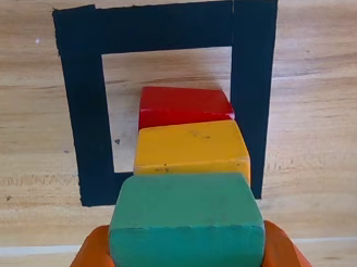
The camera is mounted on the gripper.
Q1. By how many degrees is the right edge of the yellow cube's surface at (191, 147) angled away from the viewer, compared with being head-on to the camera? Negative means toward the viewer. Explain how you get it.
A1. Normal (right, down, forward): [-0.06, -0.92, -0.39]
Result: -7

